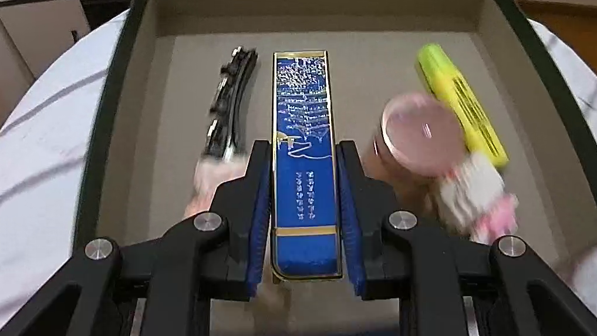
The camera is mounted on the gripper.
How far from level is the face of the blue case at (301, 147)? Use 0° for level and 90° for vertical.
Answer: 9 deg.
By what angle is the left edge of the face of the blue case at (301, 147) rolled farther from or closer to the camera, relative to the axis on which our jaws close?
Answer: 2 deg farther.
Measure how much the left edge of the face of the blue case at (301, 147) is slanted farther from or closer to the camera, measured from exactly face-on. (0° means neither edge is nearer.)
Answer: 1 deg farther.
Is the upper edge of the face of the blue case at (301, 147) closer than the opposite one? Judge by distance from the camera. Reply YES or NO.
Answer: NO
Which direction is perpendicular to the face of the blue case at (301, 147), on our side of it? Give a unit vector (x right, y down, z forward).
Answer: [-0.02, -0.29, -0.96]
